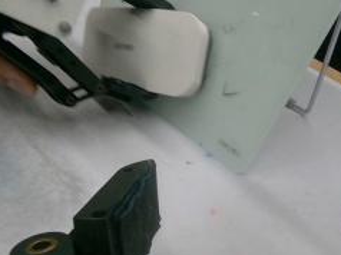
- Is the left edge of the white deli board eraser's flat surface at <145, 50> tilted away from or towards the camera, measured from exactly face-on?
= Away from the camera
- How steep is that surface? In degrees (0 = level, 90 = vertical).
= 66°
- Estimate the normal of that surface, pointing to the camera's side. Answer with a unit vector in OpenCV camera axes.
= (-0.61, 0.00, -0.79)
